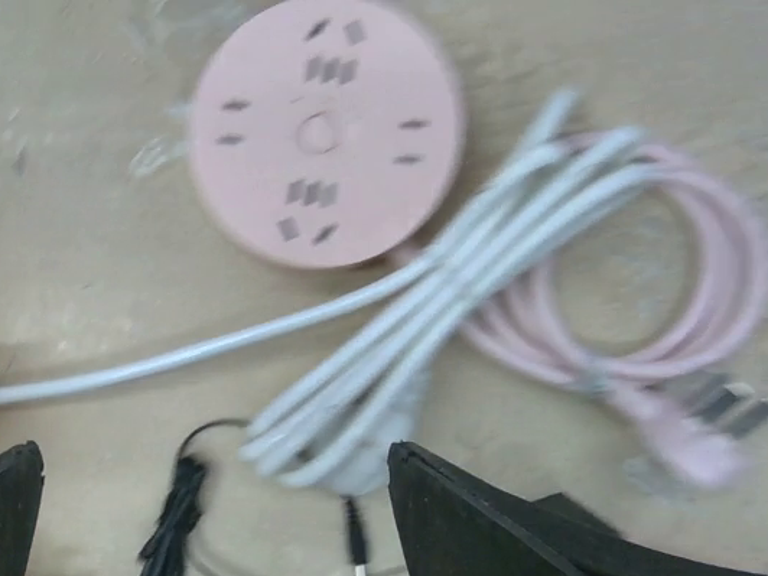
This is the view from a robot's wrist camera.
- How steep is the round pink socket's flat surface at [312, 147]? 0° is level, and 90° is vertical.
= 1 degree
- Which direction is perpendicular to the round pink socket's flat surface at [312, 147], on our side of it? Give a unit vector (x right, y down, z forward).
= x=0.12, y=-0.04, z=-0.99
